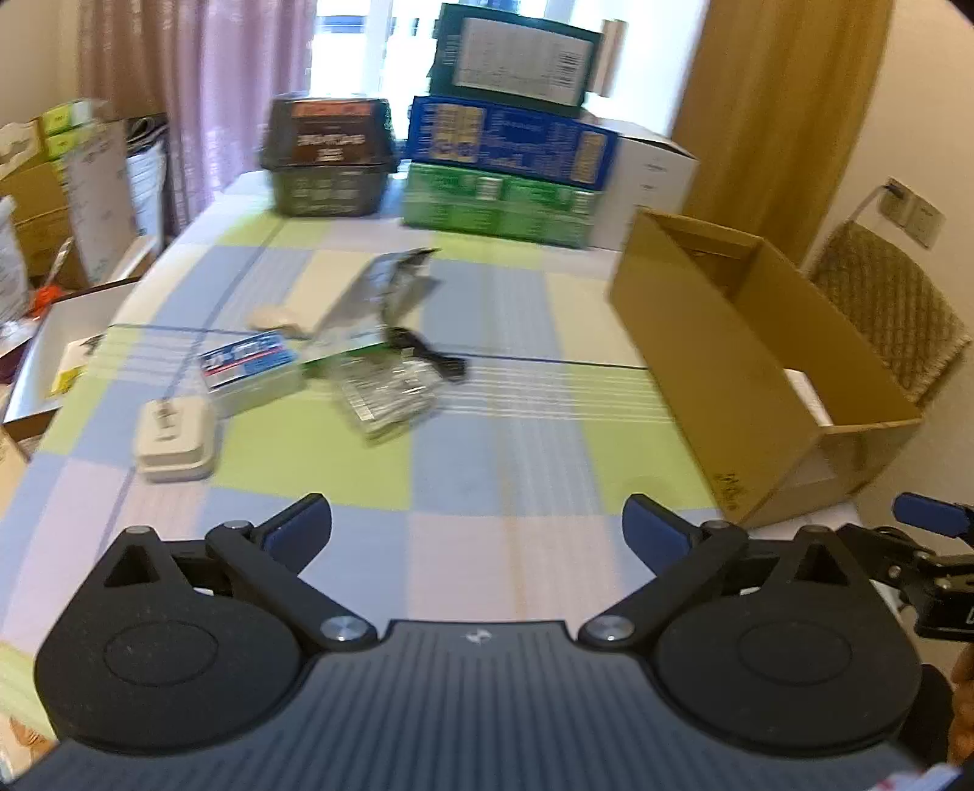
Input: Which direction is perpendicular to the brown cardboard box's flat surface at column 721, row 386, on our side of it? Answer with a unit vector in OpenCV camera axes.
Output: x=-0.98, y=0.02, z=-0.22
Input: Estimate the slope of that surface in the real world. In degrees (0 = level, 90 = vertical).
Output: 88°
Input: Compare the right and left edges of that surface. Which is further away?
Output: Left
